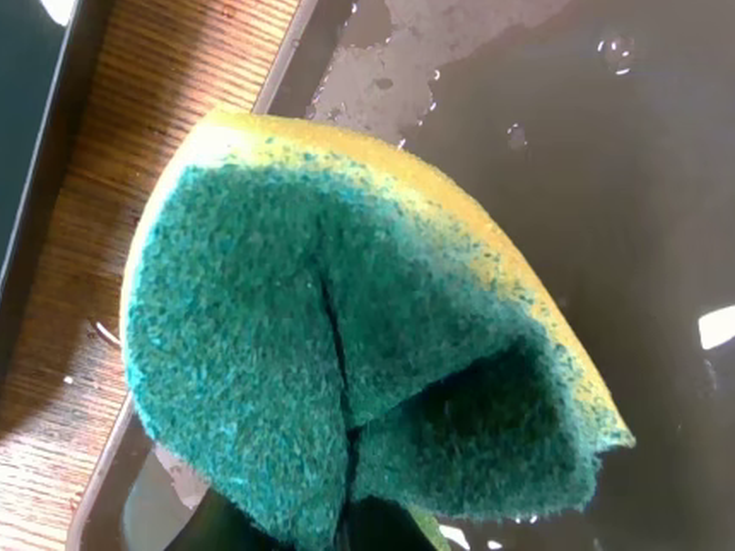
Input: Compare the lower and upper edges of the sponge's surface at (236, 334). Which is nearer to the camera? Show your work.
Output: Normal (right, down, forward): x=0.15, y=0.17, z=-0.97
Result: Upper.
